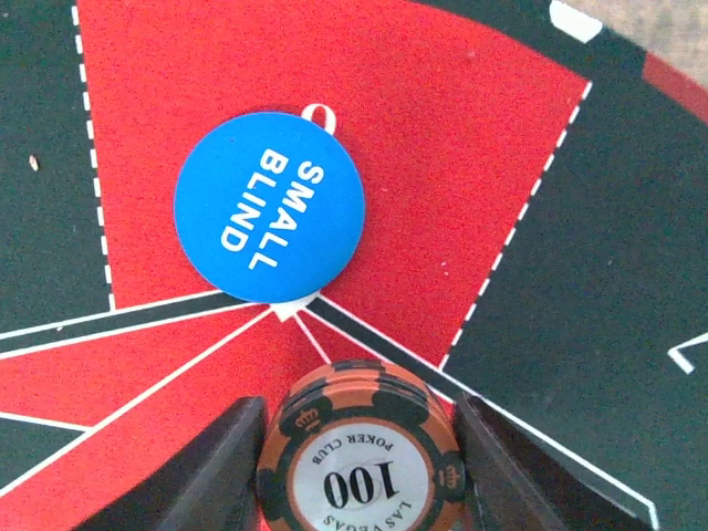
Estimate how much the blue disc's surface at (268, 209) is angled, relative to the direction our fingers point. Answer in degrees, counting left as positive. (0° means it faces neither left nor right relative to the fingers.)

-3

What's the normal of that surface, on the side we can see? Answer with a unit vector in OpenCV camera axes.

[0.04, 0.00, -1.00]

